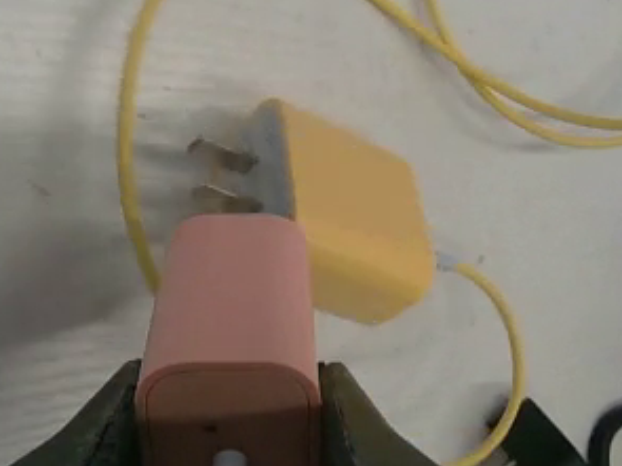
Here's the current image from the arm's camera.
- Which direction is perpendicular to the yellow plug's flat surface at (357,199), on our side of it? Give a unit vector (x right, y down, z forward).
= x=0.61, y=-0.46, z=-0.64
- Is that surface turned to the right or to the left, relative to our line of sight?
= To the right.
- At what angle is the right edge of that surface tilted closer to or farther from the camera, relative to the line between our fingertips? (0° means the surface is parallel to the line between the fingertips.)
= Farther from the camera by 35 degrees.
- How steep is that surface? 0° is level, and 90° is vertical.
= 34 degrees.
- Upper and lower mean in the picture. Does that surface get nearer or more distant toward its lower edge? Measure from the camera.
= Nearer.
